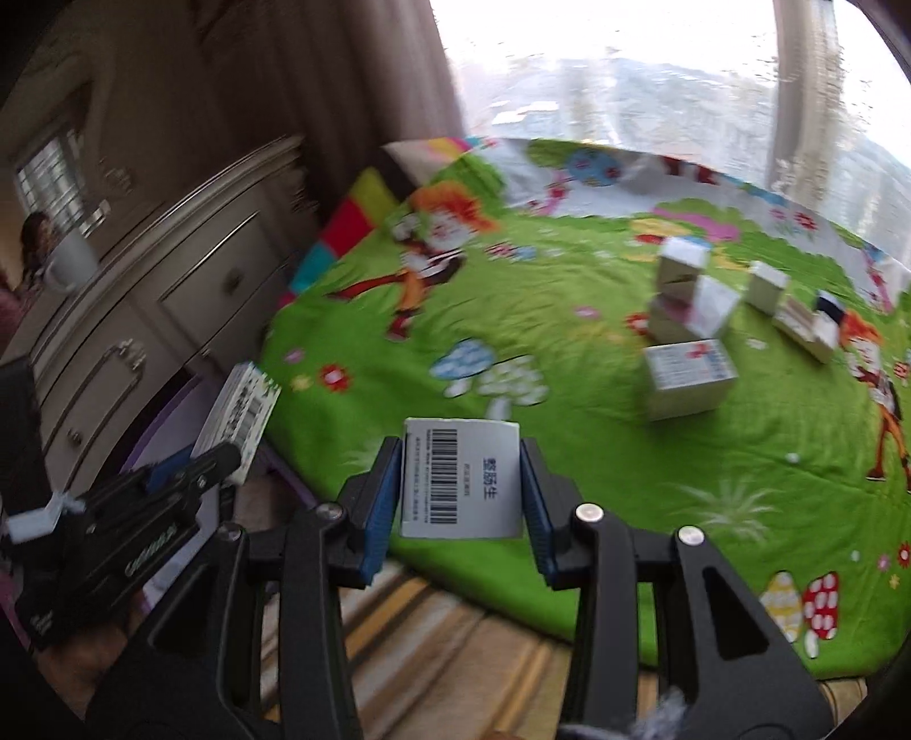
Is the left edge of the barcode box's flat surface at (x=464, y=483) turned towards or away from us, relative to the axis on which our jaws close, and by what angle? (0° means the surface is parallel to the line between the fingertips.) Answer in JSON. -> {"direction": "towards", "degrees": 1}
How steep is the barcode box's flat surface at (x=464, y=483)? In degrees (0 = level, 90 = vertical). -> 18 degrees
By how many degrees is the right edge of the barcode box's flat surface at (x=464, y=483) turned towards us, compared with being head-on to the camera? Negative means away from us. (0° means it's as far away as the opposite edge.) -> -2
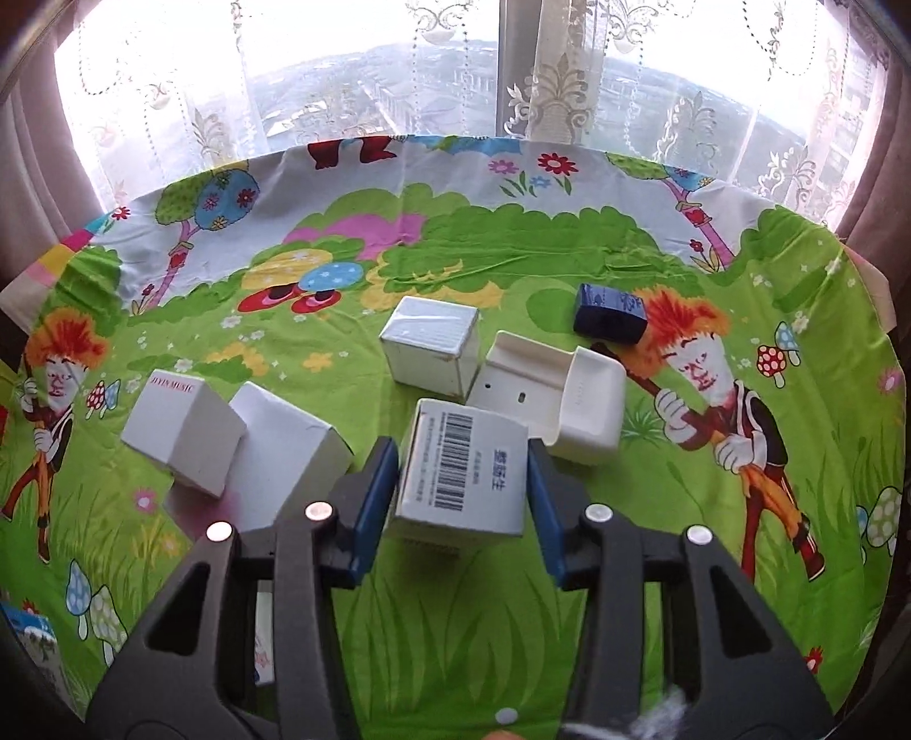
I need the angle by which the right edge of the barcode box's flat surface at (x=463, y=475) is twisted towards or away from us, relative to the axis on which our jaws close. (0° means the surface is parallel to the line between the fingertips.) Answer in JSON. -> {"direction": "away", "degrees": 10}
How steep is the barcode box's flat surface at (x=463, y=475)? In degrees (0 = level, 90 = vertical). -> 12 degrees
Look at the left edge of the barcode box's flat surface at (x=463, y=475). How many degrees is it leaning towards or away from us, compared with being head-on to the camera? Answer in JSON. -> {"direction": "towards", "degrees": 11}
